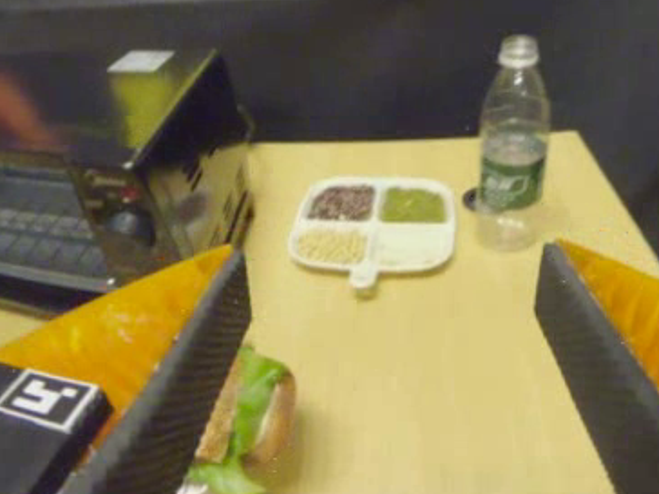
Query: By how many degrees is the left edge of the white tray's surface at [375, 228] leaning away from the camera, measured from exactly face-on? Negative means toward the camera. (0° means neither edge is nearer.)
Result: 2
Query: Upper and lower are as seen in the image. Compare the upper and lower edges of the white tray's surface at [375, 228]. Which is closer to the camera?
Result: Lower.
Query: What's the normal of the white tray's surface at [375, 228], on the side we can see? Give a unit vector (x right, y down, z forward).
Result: x=-0.07, y=-0.73, z=-0.69
